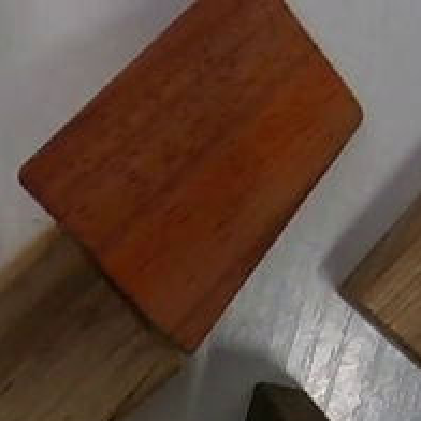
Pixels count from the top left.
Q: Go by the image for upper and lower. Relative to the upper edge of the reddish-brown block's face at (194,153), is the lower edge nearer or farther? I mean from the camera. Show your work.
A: Normal (right, down, forward): [0.49, -0.46, -0.74]
Result: Nearer.
